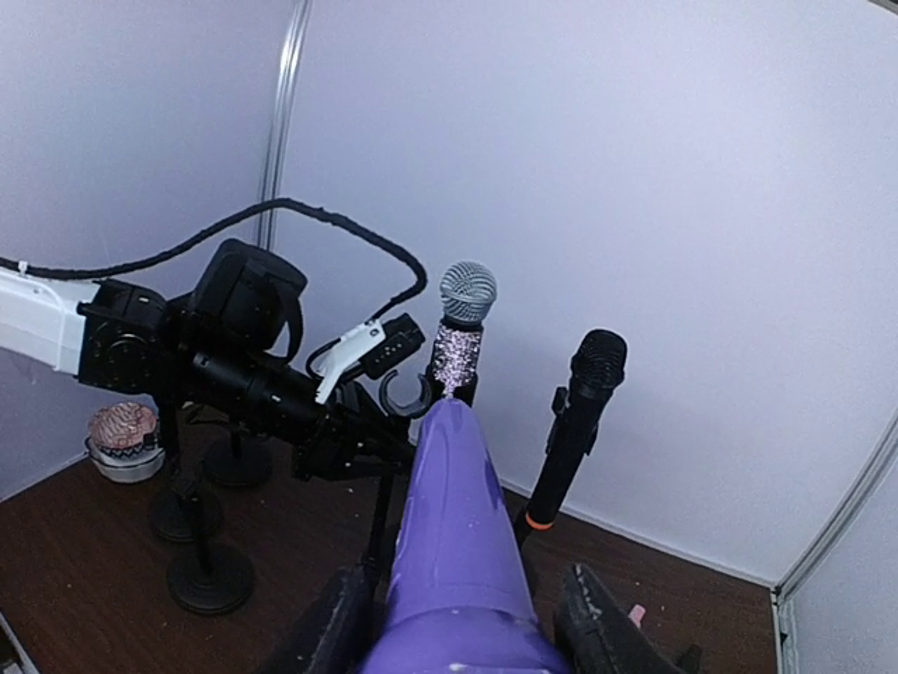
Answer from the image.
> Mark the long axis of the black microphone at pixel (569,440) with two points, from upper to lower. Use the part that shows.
(607,330) and (526,548)
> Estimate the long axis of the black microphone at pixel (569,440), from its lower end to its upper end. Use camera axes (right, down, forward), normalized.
(0.13, -0.86, -0.50)
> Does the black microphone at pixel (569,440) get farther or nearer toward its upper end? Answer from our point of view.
Nearer.
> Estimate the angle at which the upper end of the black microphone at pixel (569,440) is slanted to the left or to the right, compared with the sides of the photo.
Right by 21°.
